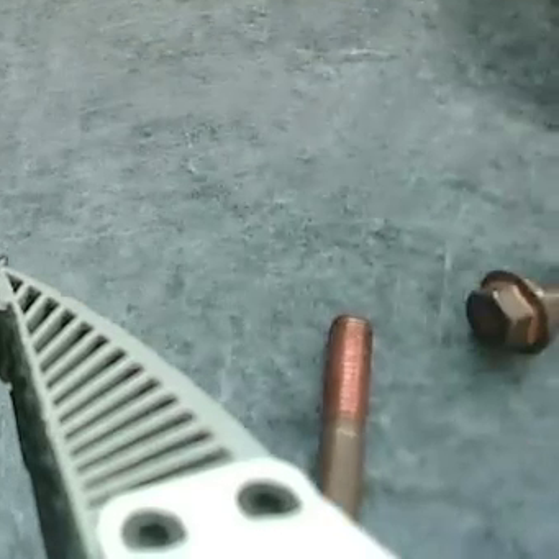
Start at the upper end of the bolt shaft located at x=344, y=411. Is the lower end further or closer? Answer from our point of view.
closer
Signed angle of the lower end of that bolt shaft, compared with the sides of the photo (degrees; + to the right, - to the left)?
-3
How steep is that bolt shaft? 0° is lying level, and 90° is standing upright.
4°
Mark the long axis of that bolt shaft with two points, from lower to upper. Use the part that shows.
x=338, y=513 and x=348, y=315
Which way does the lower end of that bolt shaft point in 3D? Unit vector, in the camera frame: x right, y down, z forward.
x=-0.11, y=0.85, z=-0.52
